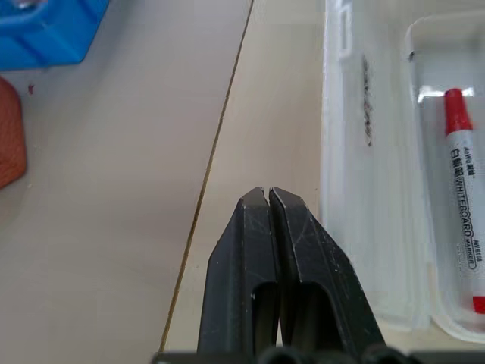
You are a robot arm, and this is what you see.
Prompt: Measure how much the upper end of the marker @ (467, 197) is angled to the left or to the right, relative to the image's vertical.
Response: 7° left

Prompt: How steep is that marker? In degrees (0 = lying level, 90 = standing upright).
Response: 2°

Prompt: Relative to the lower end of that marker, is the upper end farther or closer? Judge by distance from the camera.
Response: Farther

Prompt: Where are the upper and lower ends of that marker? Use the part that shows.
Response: (455, 88) and (480, 313)

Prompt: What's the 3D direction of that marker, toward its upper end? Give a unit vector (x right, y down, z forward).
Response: x=0.13, y=-0.94, z=0.32

